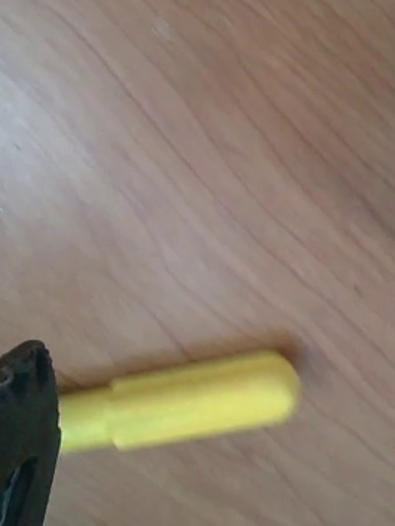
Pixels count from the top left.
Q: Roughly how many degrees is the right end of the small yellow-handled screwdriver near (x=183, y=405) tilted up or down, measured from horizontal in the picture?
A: 10° up
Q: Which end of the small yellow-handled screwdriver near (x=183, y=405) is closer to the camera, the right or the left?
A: right
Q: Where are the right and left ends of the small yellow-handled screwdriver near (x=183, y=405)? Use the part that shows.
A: (x=299, y=383) and (x=60, y=427)
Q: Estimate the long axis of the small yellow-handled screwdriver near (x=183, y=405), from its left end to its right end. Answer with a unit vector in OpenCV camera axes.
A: [0.95, -0.21, -0.24]
